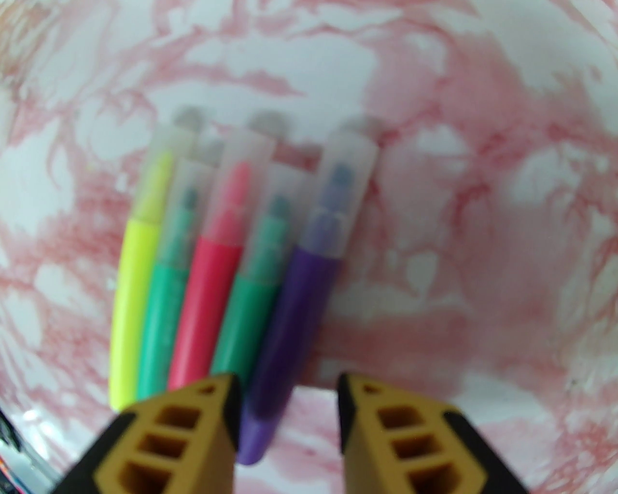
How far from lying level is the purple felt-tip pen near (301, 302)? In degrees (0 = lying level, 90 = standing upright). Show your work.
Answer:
Ends: upper (355, 133); lower (242, 464)
Axis, lower to upper (right, down, forward): (0.31, -0.95, -0.05)
Up: (-0.18, 0.11, -0.98)
Result: 7°
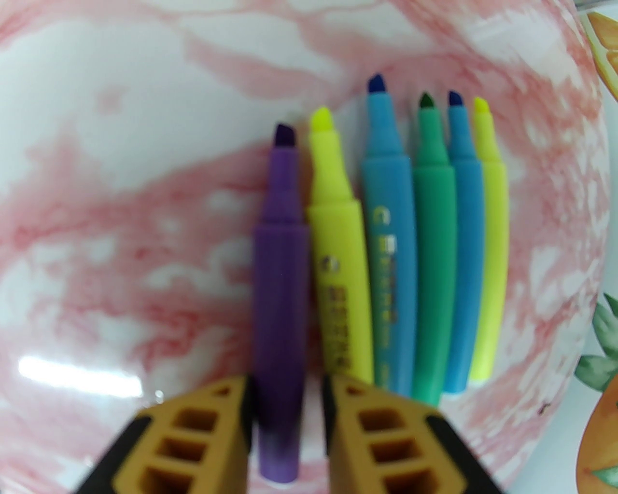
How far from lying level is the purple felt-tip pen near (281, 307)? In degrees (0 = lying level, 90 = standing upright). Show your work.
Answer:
Ends: lower (277, 483); upper (286, 124)
Axis, upper to lower (right, down, forward): (-0.03, 1.00, 0.09)
Up: (0.34, 0.16, -0.93)
Result: 4°
